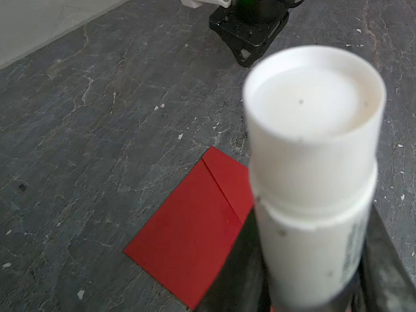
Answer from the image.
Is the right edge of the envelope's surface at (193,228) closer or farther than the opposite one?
closer
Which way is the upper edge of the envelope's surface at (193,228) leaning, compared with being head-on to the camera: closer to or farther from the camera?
farther from the camera
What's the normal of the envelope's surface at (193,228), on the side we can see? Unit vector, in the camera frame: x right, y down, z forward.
(-0.19, -0.47, -0.86)
